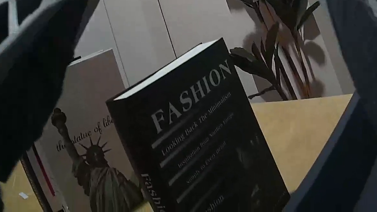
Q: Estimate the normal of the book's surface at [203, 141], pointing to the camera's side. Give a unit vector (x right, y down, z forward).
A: [0.71, -0.09, -0.70]
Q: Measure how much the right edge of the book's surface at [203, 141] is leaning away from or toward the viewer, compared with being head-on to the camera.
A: 47 deg away from the viewer
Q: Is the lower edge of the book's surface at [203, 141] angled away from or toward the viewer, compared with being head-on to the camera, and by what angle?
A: 3 deg toward the viewer
